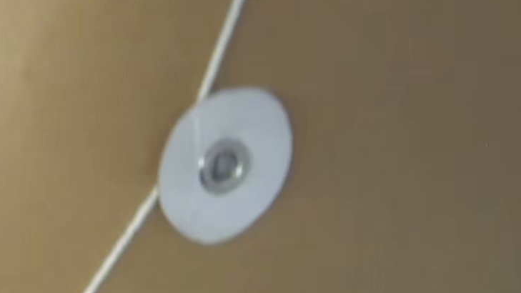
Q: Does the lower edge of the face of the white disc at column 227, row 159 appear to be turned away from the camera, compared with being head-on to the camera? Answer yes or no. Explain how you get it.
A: Normal (right, down, forward): x=0.41, y=0.15, z=-0.90
Result: yes
